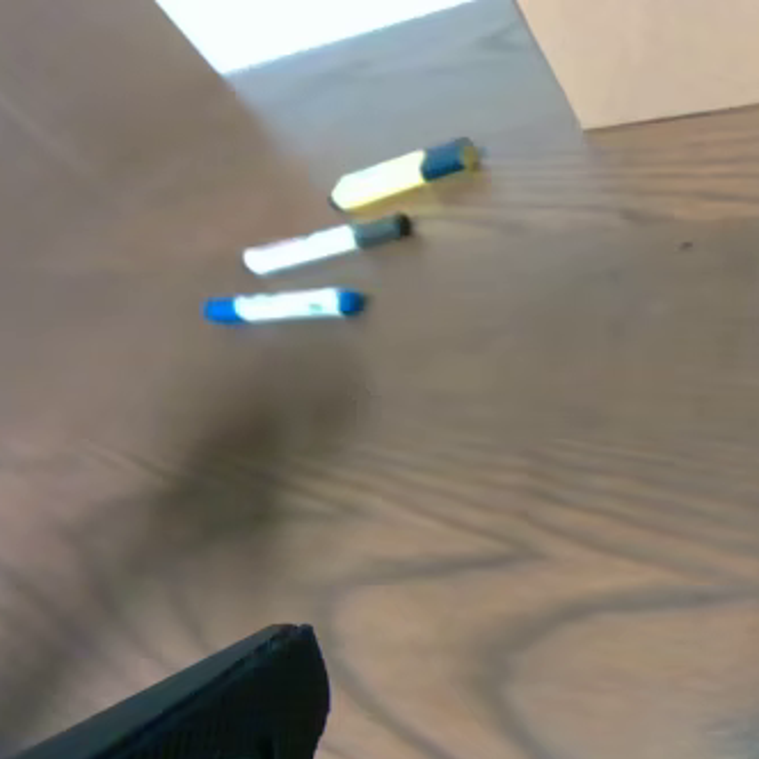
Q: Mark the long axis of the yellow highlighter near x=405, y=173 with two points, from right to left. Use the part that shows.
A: x=477, y=148 and x=330, y=199
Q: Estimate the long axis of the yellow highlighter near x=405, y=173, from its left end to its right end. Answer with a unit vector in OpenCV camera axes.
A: [0.70, -0.15, -0.70]
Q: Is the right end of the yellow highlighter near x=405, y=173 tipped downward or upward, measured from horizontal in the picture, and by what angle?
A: 19° up
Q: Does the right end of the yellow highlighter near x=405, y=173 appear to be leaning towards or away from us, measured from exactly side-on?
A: Towards
